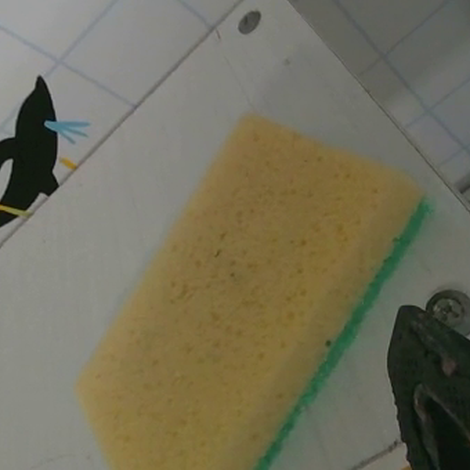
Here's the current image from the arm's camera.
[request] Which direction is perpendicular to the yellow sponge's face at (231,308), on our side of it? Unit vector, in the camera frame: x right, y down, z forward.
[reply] (-0.62, -0.34, -0.70)
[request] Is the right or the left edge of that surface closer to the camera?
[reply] right
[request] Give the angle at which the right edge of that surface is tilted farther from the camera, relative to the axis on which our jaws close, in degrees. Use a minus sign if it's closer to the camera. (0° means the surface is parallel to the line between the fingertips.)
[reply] -43
